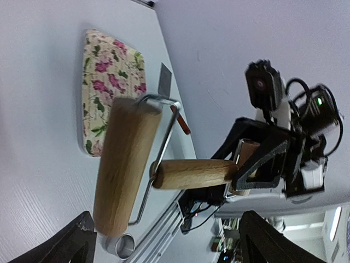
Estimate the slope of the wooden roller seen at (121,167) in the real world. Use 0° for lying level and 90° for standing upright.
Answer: 32°
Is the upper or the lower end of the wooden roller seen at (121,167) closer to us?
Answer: upper
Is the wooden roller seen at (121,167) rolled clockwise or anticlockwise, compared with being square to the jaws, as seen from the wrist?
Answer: clockwise
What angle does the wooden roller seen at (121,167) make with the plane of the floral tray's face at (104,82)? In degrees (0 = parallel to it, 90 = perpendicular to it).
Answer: 32°
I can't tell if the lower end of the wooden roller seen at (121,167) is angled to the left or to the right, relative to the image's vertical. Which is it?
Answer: left
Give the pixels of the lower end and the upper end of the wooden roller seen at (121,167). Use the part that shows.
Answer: (107,235) and (139,101)
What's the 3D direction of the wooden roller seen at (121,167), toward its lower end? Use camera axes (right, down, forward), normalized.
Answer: [-0.32, 0.91, 0.26]
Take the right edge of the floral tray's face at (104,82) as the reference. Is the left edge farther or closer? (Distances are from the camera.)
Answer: closer
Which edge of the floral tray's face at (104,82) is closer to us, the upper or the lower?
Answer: lower
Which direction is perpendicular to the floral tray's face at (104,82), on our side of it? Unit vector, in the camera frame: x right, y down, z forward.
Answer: [0.86, -0.14, -0.48]
